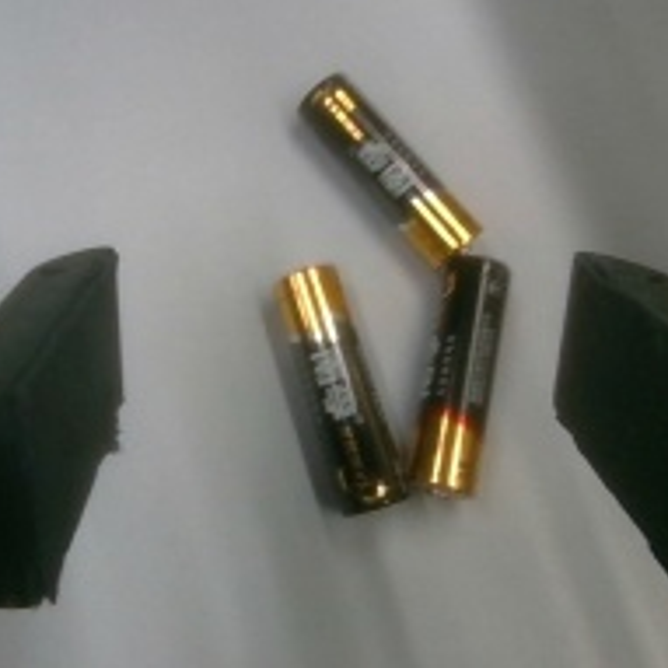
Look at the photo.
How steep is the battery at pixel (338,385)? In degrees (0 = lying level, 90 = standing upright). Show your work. Ends: upper (299,269); lower (379,507)
Axis, lower to upper (right, down, forward): [-0.32, -0.94, 0.16]
Up: [0.20, -0.23, -0.95]
Result: 0 deg
